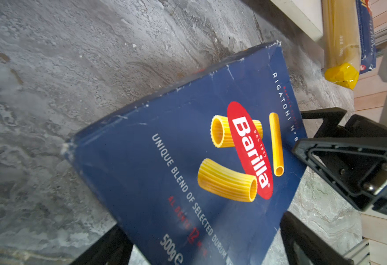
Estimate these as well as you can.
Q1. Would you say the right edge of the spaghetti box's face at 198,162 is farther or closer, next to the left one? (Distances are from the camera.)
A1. Farther

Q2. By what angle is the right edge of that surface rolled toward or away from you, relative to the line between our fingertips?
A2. 35° away

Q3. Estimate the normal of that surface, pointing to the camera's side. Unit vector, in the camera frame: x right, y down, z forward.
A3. (0.50, -0.10, -0.86)

